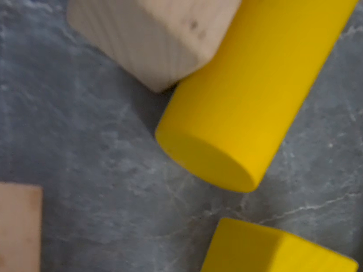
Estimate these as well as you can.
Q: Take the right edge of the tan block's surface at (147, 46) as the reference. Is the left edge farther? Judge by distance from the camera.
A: yes
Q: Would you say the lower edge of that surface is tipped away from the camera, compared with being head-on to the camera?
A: yes
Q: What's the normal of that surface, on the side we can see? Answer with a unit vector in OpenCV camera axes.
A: (-0.46, 0.83, -0.32)
